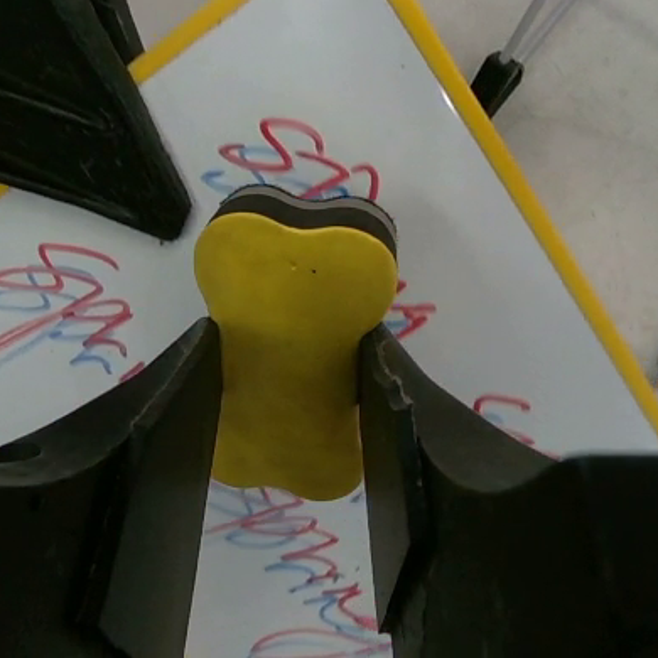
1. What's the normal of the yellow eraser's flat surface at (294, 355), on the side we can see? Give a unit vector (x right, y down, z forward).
(-0.08, 0.52, -0.85)
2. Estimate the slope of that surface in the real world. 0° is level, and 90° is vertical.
35°.
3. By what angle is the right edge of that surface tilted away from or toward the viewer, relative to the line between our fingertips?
Toward by 5°.
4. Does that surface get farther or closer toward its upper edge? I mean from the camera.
Closer.
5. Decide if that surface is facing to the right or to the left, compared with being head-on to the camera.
Left.
